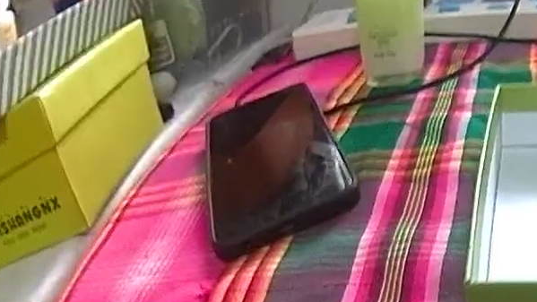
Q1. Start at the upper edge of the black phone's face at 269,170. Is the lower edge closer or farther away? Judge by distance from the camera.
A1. closer

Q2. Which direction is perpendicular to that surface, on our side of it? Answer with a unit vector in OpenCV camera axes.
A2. [-0.29, -0.85, -0.44]

